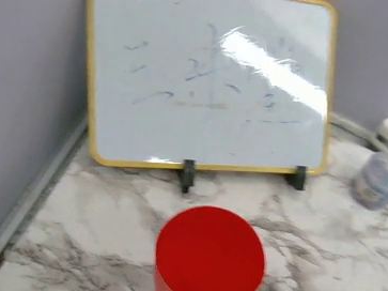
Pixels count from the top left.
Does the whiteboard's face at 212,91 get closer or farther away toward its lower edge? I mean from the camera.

Closer

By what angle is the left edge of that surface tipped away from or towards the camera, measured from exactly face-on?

15° towards the camera

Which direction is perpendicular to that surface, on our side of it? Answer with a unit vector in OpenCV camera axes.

(0.21, -0.10, -0.97)

